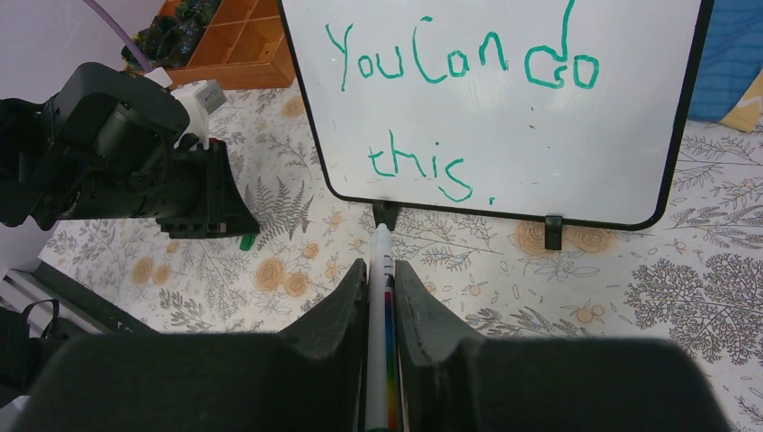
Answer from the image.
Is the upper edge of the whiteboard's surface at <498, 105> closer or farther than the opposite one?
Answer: closer
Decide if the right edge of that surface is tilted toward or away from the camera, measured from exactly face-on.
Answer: toward
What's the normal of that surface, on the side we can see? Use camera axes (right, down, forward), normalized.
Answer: x=-0.47, y=0.53, z=-0.71
